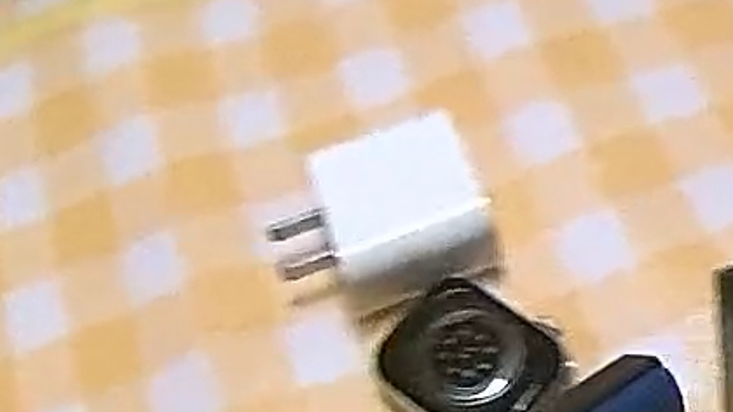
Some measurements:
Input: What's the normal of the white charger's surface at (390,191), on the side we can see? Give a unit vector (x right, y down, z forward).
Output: [-0.19, -0.55, -0.82]
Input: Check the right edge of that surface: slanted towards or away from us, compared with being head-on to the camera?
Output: Towards us.
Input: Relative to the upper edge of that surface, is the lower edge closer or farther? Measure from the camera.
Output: Closer.
